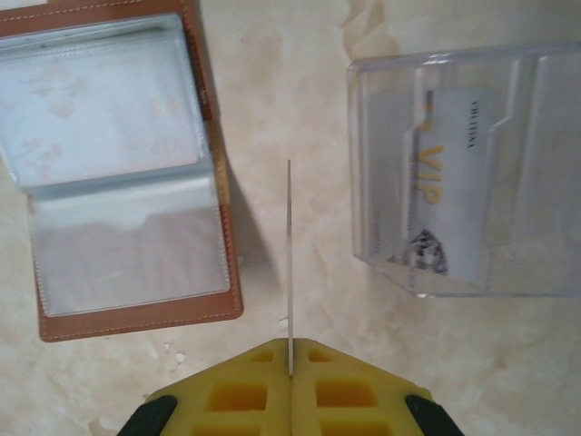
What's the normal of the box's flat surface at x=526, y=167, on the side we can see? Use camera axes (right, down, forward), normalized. x=0.03, y=0.36, z=-0.93
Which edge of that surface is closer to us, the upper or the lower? the upper edge
